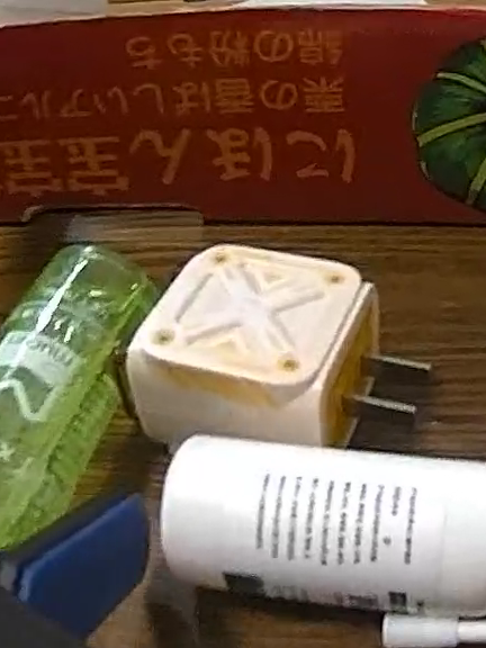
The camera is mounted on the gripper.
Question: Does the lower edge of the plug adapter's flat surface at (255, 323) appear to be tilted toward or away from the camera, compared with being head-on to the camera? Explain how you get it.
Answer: Normal (right, down, forward): (-0.12, -0.75, -0.65)
Result: toward the camera

